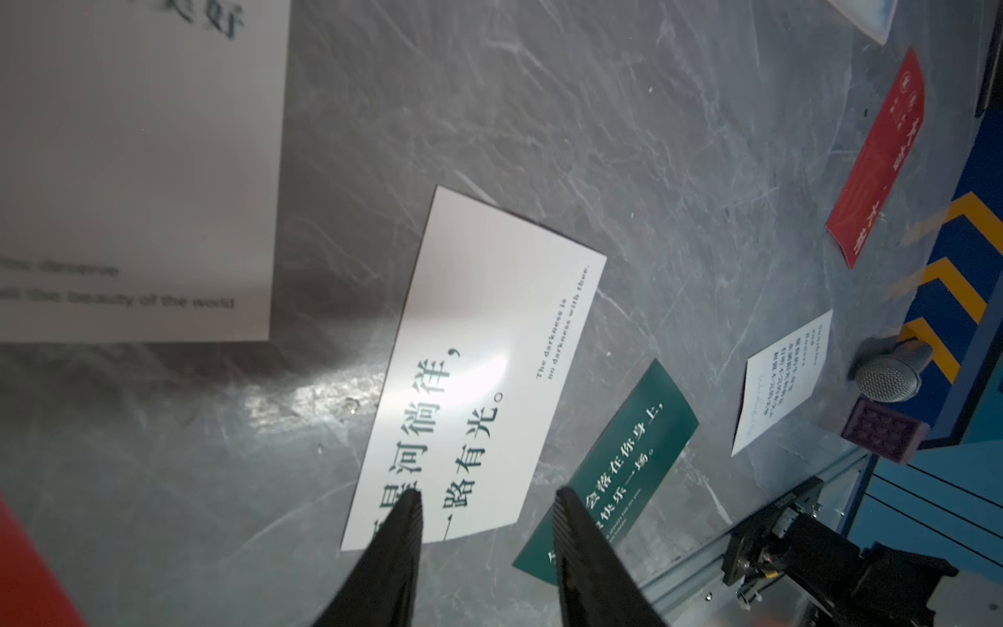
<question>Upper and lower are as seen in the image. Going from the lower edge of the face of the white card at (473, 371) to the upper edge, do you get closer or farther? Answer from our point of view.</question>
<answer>Closer</answer>
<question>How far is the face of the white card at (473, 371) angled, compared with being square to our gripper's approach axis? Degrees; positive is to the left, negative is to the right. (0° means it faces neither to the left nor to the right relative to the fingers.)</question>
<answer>-28</answer>
